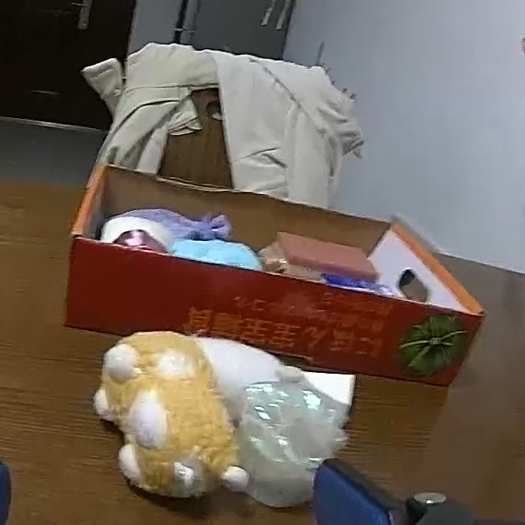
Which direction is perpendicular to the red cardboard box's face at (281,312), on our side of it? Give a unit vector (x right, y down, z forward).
x=0.15, y=0.43, z=-0.89
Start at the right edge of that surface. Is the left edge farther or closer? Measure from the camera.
closer
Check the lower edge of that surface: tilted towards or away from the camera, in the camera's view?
away from the camera
